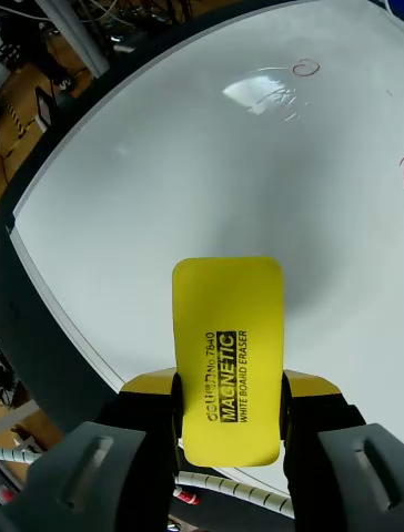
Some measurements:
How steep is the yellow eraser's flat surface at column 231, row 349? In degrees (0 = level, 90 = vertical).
9 degrees.
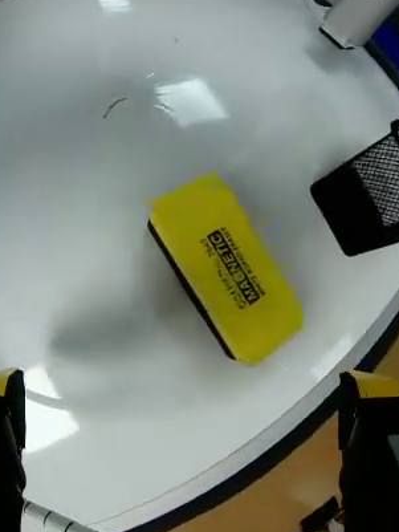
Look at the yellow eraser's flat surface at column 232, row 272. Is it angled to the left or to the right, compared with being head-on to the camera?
Right.
